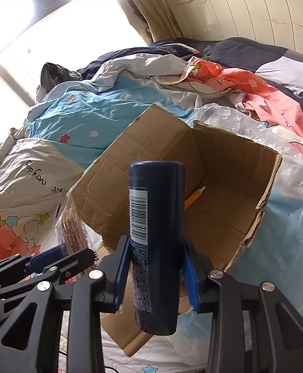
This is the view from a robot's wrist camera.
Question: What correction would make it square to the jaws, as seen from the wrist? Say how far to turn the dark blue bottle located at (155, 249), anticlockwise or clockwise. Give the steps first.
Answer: Ends: upper (154, 161); lower (156, 335)
Axis, lower to upper (right, down, forward): [-0.01, -1.00, 0.04]
Fingers: [0.02, -0.20, 0.98]
Result: Turn it clockwise by 1 degree.

